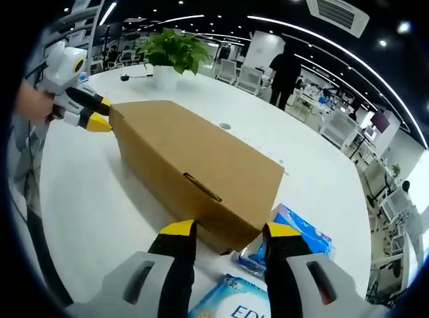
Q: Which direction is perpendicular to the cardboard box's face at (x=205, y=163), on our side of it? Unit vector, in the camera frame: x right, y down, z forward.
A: [0.31, -0.80, -0.51]
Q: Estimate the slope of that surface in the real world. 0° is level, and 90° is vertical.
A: 12 deg
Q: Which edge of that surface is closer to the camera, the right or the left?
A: Left
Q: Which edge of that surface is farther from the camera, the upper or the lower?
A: Upper
